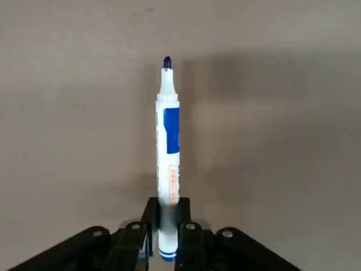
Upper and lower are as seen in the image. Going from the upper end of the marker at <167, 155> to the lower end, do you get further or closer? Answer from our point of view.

further

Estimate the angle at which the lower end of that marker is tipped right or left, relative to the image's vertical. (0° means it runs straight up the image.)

0 degrees

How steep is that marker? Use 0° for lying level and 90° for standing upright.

5 degrees

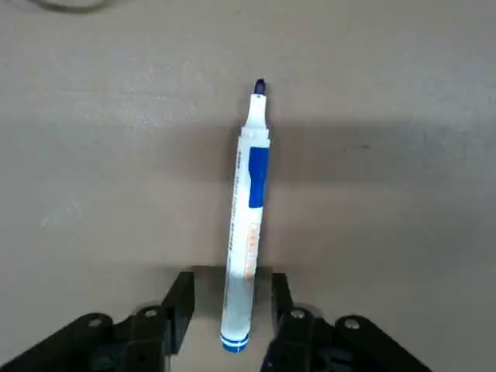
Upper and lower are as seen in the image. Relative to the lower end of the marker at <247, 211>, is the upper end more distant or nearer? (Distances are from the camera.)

nearer

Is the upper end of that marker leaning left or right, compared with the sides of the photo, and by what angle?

right by 5 degrees

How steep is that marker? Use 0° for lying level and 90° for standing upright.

2 degrees

